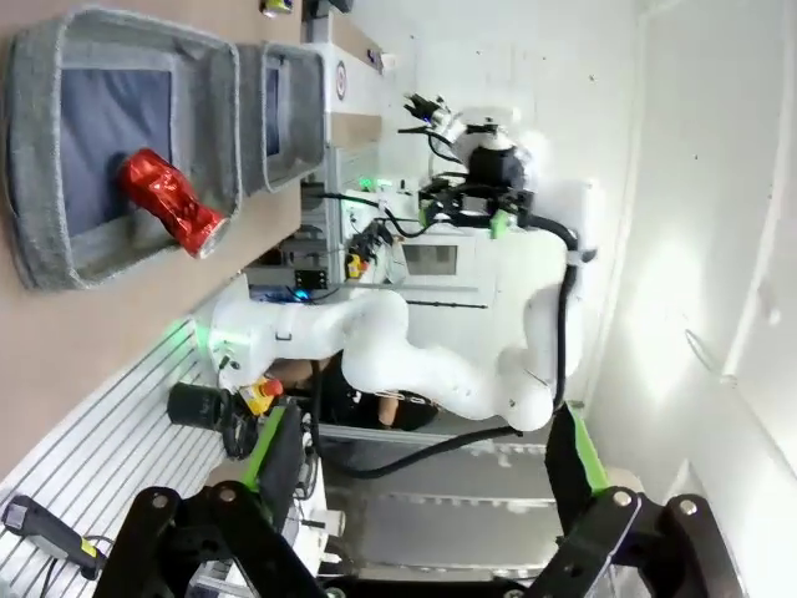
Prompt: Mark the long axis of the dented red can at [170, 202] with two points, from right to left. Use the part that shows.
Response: [215, 245] and [126, 158]

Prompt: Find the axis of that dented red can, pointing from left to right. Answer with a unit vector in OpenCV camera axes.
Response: (0.73, 0.67, 0.14)

